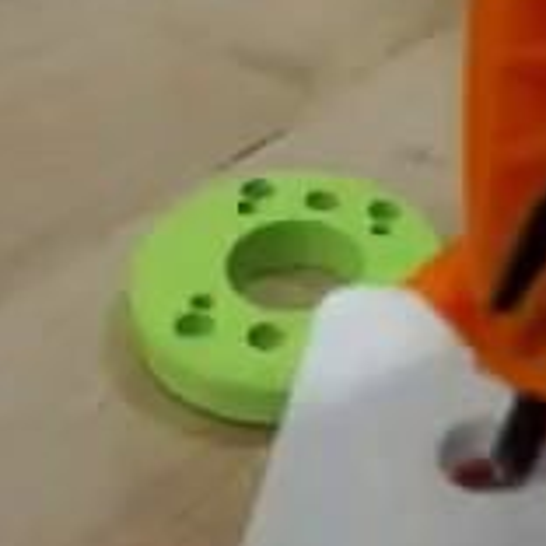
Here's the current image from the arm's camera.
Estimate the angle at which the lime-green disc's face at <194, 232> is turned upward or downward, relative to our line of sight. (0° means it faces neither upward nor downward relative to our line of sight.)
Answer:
Up by 48 deg
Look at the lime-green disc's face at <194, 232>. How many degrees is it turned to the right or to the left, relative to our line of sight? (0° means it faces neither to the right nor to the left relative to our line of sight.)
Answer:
Left by 5 deg
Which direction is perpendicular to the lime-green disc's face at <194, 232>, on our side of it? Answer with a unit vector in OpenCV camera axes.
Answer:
(-0.03, -0.72, -0.69)
